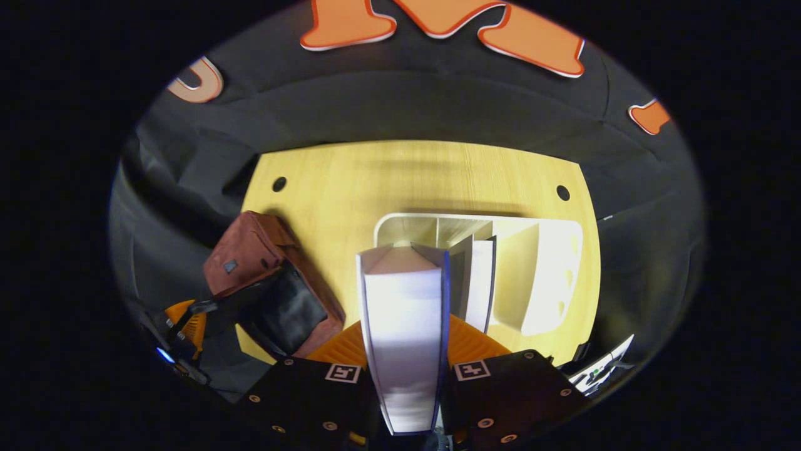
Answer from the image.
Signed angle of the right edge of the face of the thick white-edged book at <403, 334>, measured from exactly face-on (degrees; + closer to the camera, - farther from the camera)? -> -4
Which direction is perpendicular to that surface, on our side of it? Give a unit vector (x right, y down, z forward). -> (0.05, -0.10, -0.99)
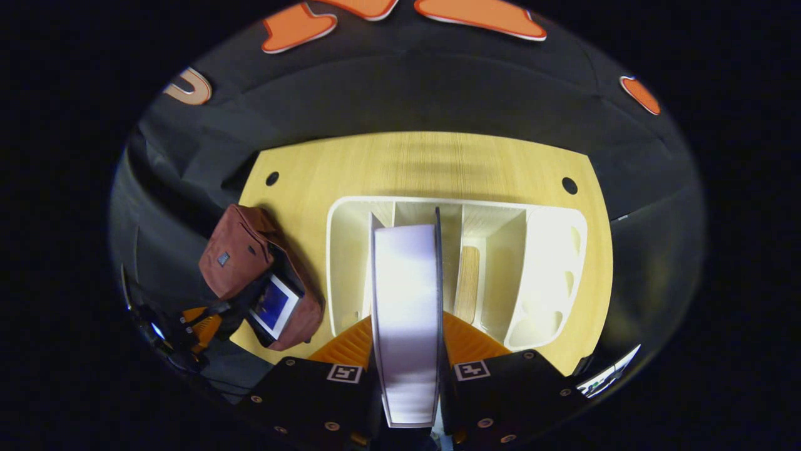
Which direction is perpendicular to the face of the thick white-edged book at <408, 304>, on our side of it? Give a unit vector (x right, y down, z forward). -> (-0.07, -0.28, -0.96)
